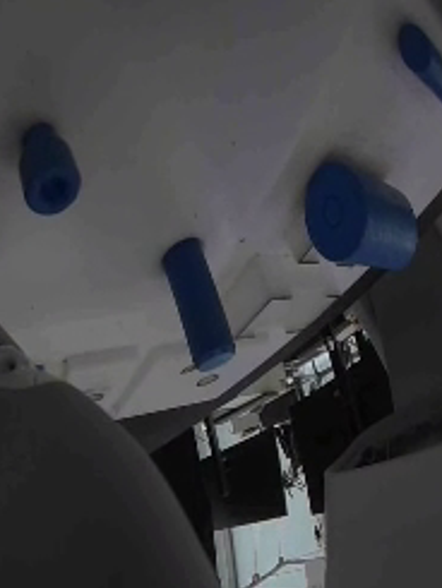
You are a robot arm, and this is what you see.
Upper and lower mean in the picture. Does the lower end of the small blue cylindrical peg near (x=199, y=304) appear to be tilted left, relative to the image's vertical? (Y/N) N
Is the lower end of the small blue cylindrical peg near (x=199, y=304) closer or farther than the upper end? Closer
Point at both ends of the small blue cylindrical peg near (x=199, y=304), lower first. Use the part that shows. (x=217, y=367) and (x=178, y=242)
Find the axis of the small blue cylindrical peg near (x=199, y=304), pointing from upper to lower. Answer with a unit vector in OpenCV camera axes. x=0.36, y=0.87, z=-0.35
